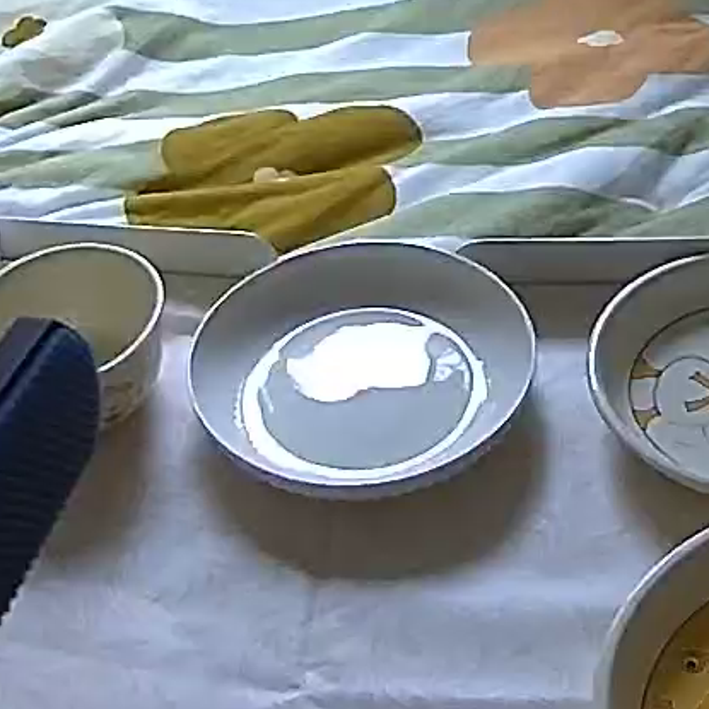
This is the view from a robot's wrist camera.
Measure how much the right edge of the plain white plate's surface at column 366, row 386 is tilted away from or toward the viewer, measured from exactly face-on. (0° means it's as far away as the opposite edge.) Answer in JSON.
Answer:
{"direction": "toward", "degrees": 9}
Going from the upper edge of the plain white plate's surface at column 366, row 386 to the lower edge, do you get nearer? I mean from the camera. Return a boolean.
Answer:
True
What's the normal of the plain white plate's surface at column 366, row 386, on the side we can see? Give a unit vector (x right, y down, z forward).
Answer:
[-0.12, -0.69, -0.71]
